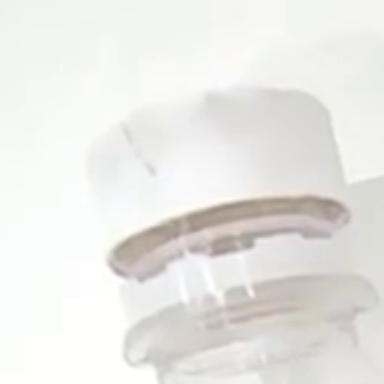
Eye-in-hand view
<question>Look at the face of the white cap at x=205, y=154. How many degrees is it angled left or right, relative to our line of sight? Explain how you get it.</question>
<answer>Normal (right, down, forward): x=-0.35, y=-0.19, z=-0.92
Result: Left by 20 degrees</answer>
